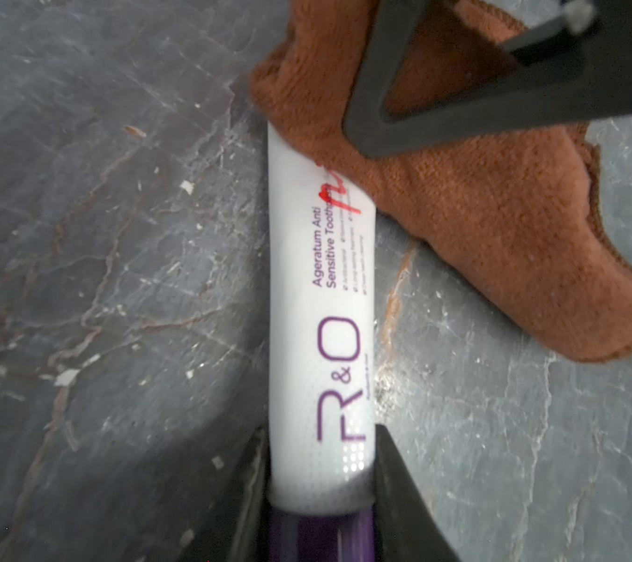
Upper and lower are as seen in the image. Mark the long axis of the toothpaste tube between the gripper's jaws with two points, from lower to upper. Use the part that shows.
327,561 and 312,123
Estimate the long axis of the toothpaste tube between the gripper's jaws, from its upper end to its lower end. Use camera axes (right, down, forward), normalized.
[0.03, 0.91, -0.42]
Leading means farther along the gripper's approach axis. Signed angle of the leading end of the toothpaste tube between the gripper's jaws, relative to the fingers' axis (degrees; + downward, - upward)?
-37
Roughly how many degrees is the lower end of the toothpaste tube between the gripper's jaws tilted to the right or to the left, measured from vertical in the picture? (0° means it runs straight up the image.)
2° to the right
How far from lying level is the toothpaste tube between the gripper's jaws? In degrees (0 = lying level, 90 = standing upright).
11°
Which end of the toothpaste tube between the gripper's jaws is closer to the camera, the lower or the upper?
The lower end
